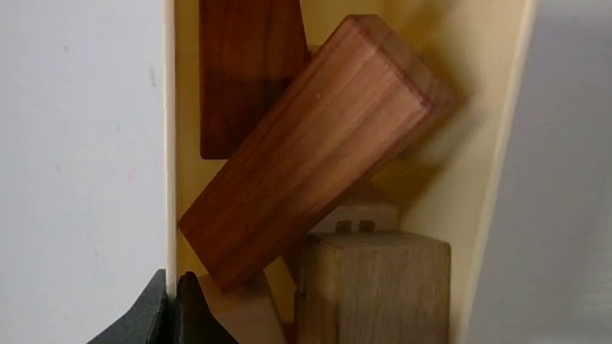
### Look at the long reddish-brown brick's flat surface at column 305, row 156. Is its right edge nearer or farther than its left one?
Nearer

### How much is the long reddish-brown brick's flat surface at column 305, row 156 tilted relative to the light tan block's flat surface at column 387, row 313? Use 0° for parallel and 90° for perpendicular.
50°

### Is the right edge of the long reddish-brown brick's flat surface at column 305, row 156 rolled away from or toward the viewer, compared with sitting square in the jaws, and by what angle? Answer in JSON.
{"direction": "toward", "degrees": 43}

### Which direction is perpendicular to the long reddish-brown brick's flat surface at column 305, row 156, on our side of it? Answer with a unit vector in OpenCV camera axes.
x=-0.53, y=0.05, z=-0.85

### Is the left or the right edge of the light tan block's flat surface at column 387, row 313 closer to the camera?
Left

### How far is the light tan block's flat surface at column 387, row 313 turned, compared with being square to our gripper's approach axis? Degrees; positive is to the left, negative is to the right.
-9

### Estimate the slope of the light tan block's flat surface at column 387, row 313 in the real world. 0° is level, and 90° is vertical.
53°

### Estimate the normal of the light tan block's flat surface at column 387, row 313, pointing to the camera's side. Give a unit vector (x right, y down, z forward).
x=0.30, y=0.02, z=-0.95

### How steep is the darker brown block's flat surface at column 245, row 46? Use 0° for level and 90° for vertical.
46°

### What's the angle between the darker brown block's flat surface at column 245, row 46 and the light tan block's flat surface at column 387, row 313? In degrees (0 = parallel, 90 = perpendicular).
7°

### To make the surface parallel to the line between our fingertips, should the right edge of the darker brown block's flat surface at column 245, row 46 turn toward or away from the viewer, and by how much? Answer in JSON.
{"turn": "away", "degrees": 1}

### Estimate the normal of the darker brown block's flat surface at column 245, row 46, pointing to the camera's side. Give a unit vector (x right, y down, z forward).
x=0.18, y=0.06, z=-0.98

